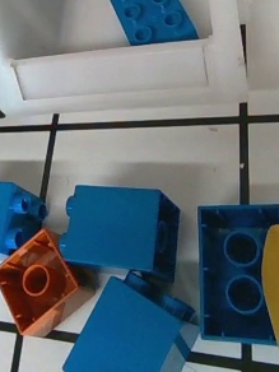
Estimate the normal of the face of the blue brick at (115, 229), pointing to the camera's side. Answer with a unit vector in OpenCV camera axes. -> x=-0.32, y=-0.29, z=-0.90
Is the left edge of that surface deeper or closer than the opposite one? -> Deeper.
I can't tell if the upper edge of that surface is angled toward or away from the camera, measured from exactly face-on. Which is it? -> Away from the camera.
